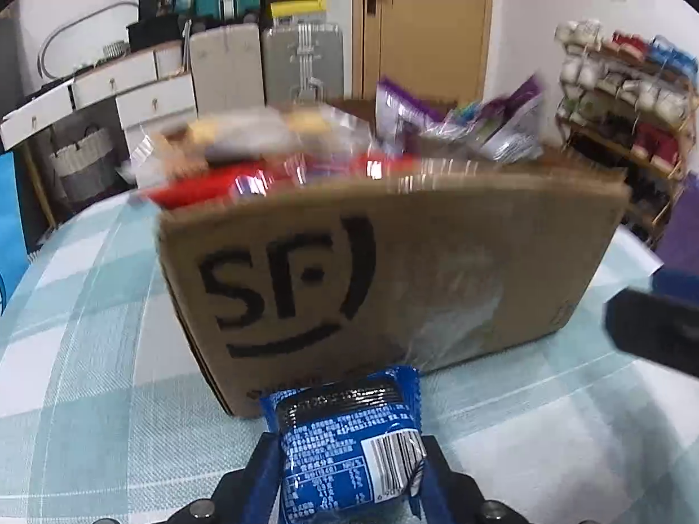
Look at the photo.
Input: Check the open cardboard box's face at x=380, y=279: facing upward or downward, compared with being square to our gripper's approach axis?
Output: down
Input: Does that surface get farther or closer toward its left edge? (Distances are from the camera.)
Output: closer
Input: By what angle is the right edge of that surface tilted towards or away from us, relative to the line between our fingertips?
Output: 17° away
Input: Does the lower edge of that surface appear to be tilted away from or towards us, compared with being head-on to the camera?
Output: away
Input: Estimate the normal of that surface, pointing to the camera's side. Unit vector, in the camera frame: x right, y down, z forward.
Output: [0.30, 0.57, -0.76]
